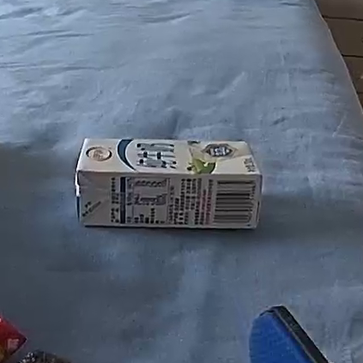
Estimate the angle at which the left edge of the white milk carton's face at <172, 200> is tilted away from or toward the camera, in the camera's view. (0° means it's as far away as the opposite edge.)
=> 2 deg toward the camera
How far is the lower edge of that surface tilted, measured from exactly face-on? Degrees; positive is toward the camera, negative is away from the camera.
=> -27
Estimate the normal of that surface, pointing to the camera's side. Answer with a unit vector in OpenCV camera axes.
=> (0.04, 0.42, -0.91)
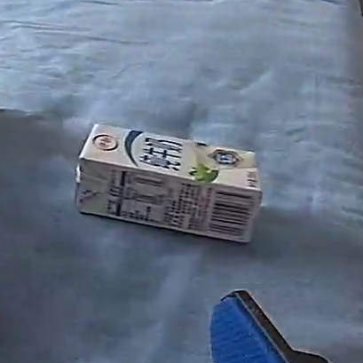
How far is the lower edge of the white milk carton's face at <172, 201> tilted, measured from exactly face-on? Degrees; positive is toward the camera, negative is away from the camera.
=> -29
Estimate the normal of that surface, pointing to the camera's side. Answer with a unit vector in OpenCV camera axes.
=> (-0.06, 0.46, -0.89)
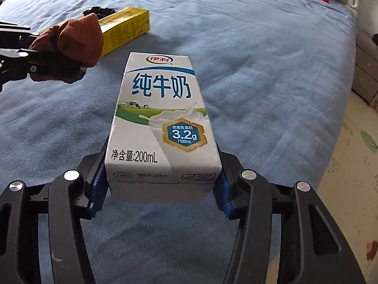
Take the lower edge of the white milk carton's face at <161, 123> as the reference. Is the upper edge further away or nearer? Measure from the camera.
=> Further away
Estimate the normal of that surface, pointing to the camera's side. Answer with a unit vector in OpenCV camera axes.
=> (0.18, -0.63, -0.76)
